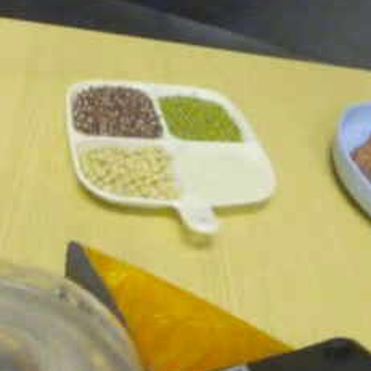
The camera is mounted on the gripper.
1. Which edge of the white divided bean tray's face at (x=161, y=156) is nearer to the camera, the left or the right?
Left
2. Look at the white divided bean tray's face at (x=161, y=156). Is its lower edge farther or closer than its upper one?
Closer
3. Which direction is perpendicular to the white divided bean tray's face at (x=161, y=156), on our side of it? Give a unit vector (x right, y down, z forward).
(0.28, -0.70, -0.66)
